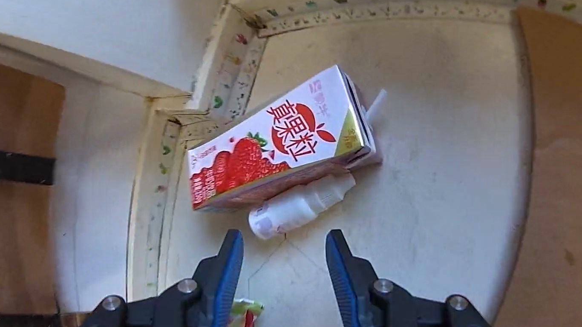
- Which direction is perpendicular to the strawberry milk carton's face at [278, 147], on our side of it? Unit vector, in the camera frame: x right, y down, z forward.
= [-0.56, -0.13, -0.82]
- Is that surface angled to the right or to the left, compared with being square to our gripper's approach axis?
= left
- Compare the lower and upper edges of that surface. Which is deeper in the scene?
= upper
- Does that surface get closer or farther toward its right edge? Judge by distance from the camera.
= closer
